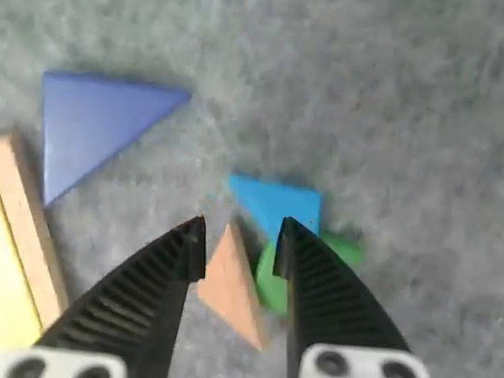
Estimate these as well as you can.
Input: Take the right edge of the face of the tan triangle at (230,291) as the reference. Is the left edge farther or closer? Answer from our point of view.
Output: farther
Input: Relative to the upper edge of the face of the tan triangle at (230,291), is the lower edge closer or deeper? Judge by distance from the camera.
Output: deeper
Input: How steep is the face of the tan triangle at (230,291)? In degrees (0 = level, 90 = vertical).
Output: 30°
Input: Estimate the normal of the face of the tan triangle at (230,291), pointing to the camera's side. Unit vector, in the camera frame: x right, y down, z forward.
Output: (-0.41, 0.12, -0.90)
